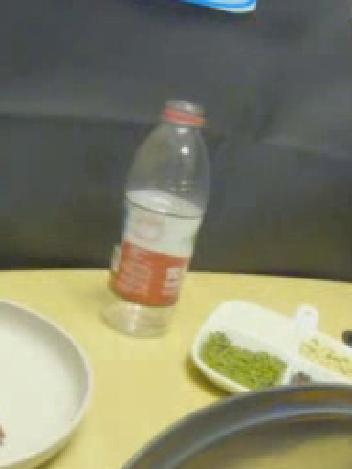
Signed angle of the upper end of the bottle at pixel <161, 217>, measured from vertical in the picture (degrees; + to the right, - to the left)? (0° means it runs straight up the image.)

12

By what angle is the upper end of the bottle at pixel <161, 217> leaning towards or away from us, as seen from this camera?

Towards by 7 degrees

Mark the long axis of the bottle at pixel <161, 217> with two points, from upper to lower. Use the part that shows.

<183, 100> and <132, 335>

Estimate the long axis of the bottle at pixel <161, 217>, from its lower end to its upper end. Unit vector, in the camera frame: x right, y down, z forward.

x=0.23, y=-0.96, z=-0.14

